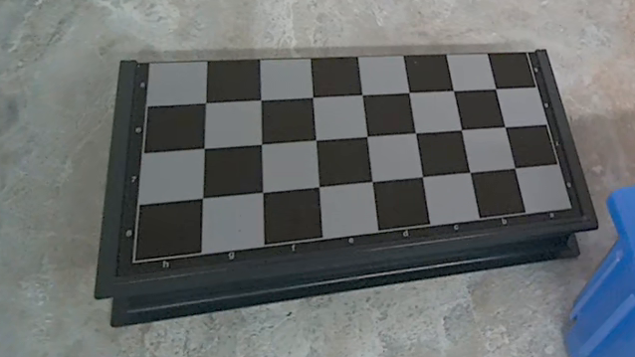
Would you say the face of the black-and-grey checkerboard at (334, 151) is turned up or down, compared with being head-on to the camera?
Up.
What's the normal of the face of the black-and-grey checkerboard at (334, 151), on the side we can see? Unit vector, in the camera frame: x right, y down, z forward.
x=-0.02, y=-0.49, z=-0.87
